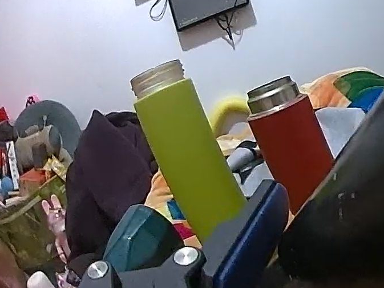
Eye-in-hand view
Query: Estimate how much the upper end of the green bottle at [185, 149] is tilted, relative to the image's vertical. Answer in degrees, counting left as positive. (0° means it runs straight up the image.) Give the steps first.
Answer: Ends: upper [156, 66]; lower [223, 229]
Result: 23
